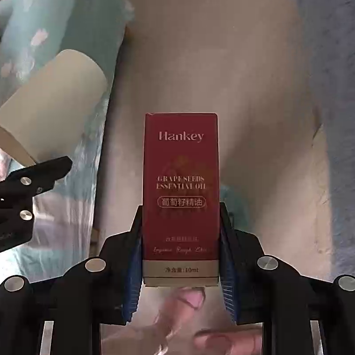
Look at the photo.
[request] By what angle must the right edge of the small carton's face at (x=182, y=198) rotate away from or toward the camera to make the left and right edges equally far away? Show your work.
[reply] Normal (right, down, forward): [-0.02, -0.10, -0.99]
Result: 0°.
